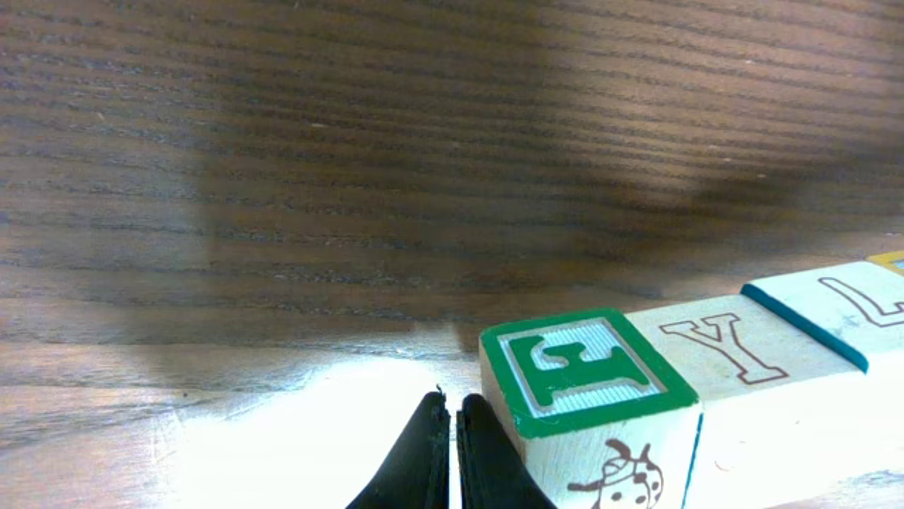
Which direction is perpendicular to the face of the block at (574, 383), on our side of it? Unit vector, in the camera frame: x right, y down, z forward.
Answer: (-0.06, -0.86, -0.50)
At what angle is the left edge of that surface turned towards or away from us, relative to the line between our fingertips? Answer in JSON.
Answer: {"direction": "away", "degrees": 4}
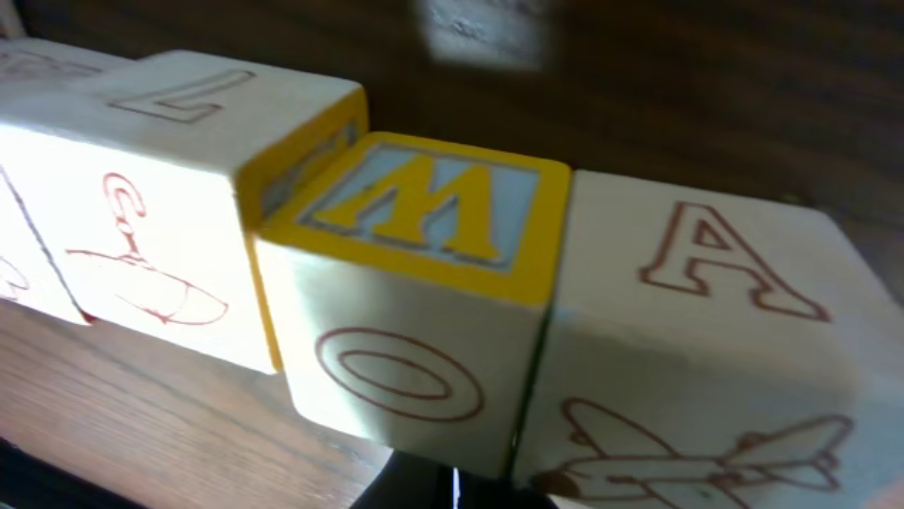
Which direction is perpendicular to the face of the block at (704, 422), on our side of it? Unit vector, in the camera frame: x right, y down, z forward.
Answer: (-0.27, 0.52, -0.81)
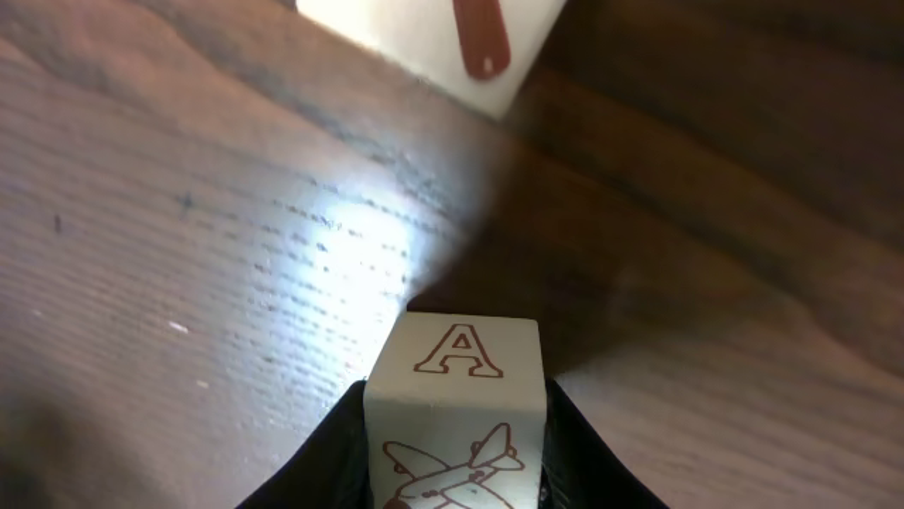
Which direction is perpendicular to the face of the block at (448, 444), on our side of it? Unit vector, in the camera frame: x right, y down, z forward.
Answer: (-0.09, 0.29, -0.95)
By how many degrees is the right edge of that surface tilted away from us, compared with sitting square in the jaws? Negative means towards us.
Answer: -5
